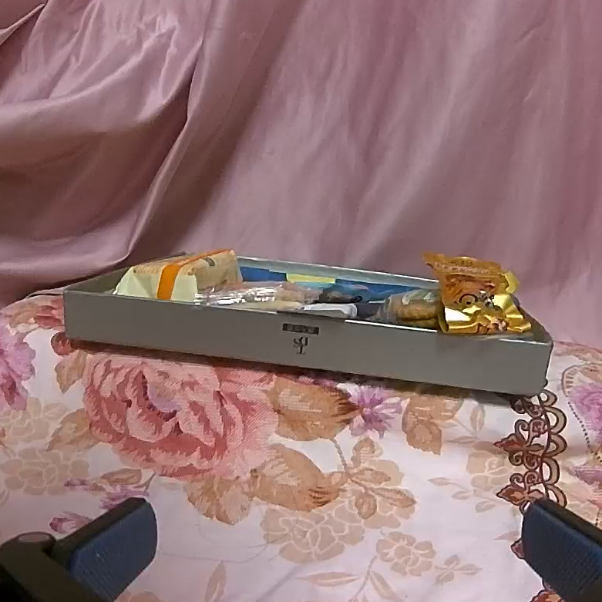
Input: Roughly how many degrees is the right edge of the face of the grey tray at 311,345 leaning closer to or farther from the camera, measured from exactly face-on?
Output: closer to the camera by 11 degrees
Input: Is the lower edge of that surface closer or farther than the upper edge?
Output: farther
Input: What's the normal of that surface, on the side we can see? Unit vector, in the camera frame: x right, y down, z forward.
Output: [-0.19, 0.33, -0.92]
